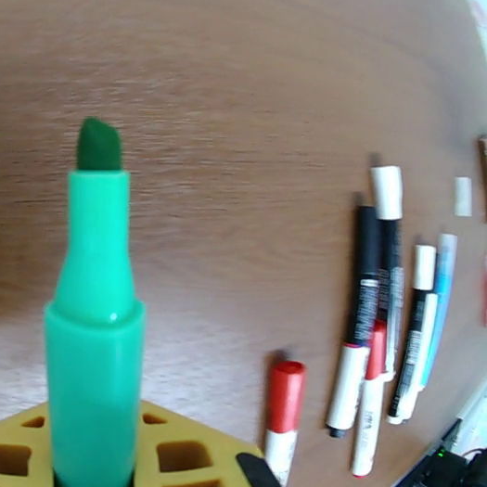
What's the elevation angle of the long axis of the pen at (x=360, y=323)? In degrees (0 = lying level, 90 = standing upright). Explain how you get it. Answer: Ends: upper (x=369, y=206); lower (x=335, y=437)
Axis, lower to upper (right, down, forward): (0.03, -1.00, -0.06)
Up: (0.58, 0.07, -0.81)
Result: 1 degree
